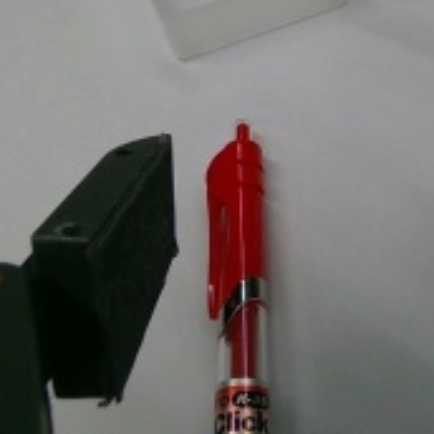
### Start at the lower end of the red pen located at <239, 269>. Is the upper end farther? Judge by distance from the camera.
yes

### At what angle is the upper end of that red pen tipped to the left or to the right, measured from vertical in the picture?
3 deg left

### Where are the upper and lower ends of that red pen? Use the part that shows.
<231, 125> and <247, 431>

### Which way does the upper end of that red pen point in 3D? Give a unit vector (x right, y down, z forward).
[-0.03, -0.84, 0.55]

